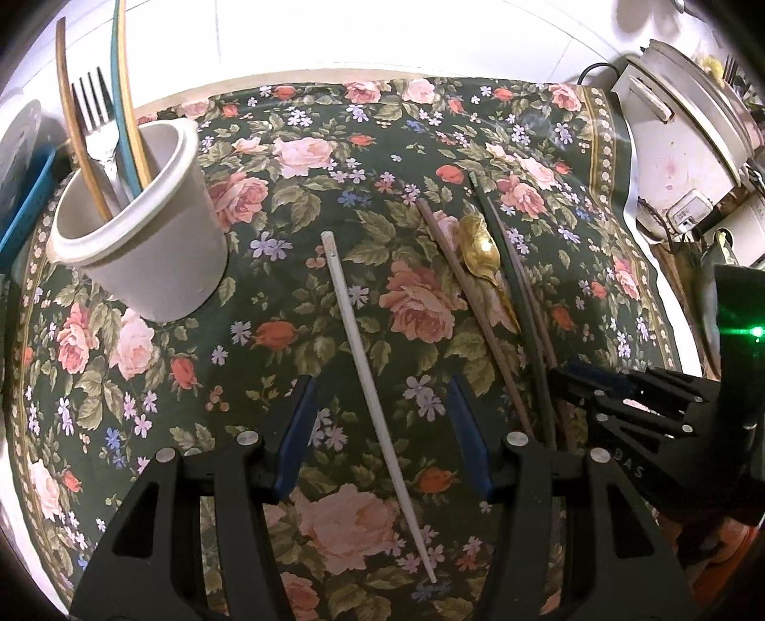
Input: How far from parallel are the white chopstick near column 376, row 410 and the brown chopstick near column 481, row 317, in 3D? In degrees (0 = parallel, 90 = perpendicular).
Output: 5 degrees
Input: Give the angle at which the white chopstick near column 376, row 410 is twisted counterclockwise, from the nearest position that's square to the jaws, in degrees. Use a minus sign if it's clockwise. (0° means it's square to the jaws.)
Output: 20
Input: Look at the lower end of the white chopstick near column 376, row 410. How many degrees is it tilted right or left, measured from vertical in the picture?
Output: 17 degrees right
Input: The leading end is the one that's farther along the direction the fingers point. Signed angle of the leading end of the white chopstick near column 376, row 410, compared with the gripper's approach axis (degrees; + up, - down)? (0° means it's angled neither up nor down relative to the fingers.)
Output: 55
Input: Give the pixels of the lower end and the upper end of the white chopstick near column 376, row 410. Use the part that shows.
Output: column 434, row 583 and column 326, row 230
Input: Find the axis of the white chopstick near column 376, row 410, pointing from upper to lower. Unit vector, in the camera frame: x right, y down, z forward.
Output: (0.29, 0.90, -0.31)
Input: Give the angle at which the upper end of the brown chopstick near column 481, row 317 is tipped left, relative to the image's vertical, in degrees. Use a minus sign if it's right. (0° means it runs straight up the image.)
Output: 25
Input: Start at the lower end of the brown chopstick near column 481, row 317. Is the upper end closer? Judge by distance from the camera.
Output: no
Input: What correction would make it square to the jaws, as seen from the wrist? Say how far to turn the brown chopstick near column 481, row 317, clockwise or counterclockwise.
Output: turn it 25 degrees clockwise
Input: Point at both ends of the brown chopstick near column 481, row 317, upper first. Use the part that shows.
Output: column 418, row 199 and column 532, row 439
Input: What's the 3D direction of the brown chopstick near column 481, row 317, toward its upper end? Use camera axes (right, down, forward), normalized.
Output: (-0.36, -0.89, 0.29)
